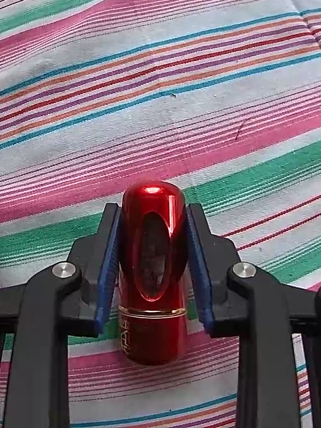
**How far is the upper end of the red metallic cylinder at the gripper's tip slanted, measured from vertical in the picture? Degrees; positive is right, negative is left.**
1

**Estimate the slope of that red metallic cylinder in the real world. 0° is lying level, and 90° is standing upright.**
1°

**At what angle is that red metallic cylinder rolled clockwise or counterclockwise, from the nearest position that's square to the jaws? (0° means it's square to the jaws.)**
1° clockwise

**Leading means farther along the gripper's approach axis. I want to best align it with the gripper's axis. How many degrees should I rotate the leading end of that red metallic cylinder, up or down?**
turn it 58° down

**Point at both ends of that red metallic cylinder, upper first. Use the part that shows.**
(x=153, y=181) and (x=149, y=364)

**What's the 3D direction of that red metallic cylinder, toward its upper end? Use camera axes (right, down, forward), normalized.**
[0.02, -1.00, 0.03]

